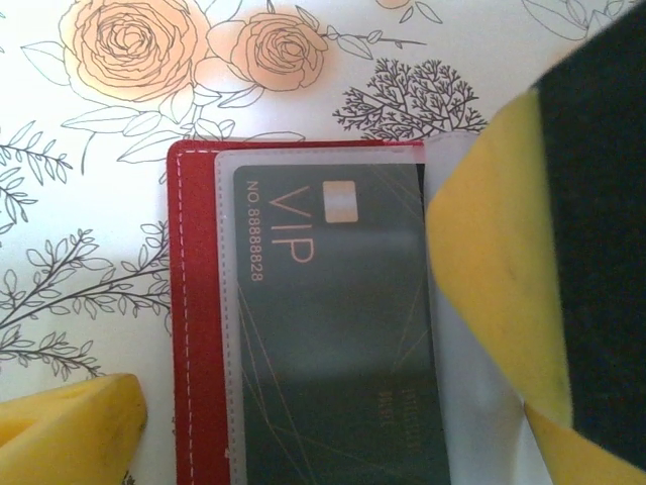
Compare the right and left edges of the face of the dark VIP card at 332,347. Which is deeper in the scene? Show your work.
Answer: Normal (right, down, forward): x=0.12, y=-0.18, z=-0.98
Result: The right edge.
